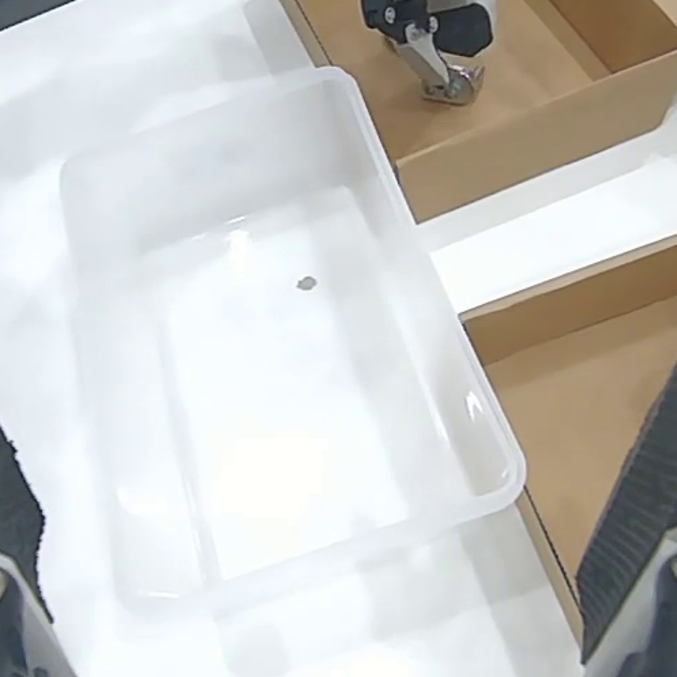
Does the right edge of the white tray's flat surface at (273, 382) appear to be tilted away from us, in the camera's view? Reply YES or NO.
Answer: NO
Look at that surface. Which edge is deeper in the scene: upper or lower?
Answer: Upper.
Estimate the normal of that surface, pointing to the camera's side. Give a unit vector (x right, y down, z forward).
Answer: [-0.15, -0.40, -0.90]
